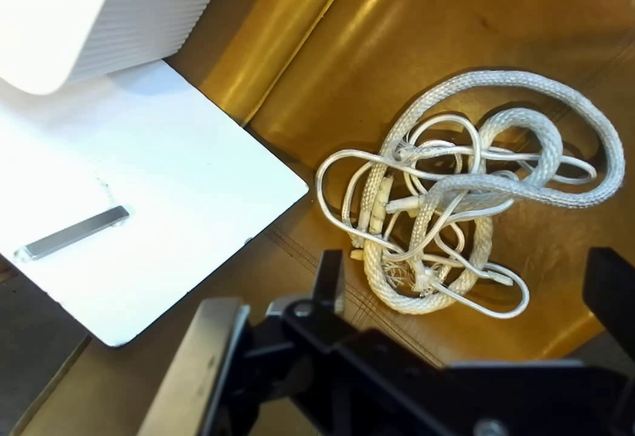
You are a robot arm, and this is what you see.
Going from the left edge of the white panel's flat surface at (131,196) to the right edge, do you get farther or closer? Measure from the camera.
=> farther
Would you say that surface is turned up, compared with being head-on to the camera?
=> yes
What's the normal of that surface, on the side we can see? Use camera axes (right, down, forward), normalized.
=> x=0.40, y=-0.58, z=-0.71
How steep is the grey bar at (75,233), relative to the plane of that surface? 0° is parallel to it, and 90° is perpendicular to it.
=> 0 deg
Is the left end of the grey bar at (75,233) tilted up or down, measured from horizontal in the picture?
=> down
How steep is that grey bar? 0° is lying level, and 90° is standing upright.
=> 62 deg
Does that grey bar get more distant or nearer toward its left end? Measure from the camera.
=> nearer
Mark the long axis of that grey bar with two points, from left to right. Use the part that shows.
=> (15,260) and (128,209)
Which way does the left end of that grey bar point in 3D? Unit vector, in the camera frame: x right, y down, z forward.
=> x=-0.59, y=0.43, z=-0.69
